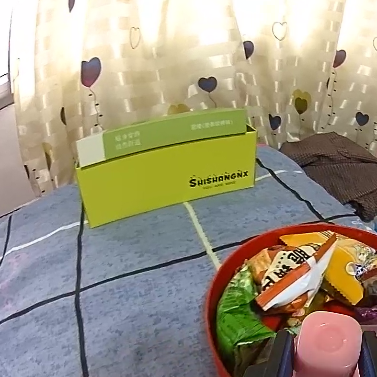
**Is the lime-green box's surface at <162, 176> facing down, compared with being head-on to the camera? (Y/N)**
Y

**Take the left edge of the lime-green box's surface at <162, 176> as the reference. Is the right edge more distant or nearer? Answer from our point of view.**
more distant

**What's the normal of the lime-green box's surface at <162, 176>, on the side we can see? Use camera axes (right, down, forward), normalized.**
x=0.23, y=0.43, z=-0.87

